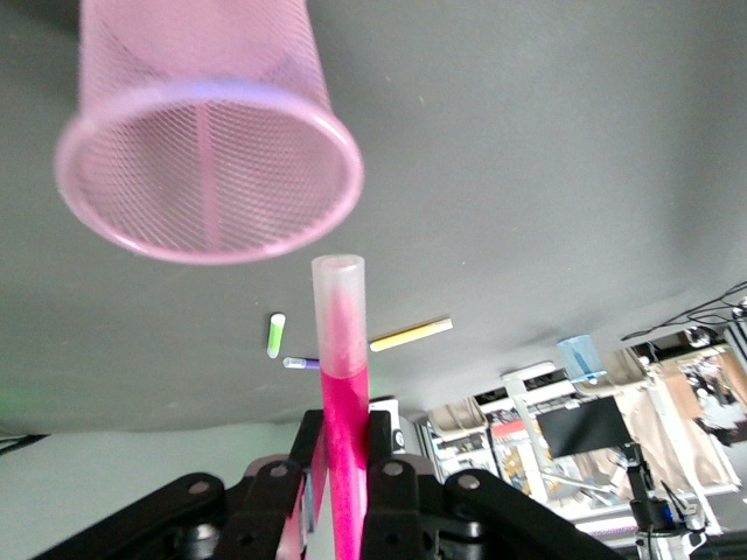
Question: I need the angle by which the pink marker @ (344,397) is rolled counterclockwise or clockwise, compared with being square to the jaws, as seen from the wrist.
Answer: Counterclockwise by 1°.

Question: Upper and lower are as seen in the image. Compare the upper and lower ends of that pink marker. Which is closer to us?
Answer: Upper.

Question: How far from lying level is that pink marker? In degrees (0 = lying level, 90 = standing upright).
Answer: 53°.

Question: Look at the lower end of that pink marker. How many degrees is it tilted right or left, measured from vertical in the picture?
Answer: Right by 3°.

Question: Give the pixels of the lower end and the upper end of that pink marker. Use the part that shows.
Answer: (353,559) and (337,255)

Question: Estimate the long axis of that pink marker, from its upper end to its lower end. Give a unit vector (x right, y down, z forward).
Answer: (0.03, 0.98, 0.22)

